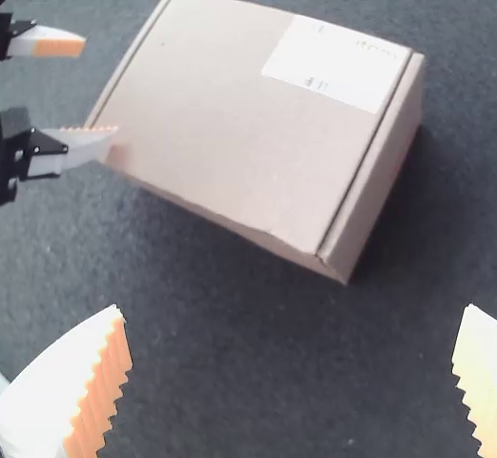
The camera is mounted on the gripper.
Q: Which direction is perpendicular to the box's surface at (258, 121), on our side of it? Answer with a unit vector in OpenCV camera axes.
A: x=-0.36, y=-0.20, z=-0.91
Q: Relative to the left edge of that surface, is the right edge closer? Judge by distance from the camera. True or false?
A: true
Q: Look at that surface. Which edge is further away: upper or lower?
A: upper
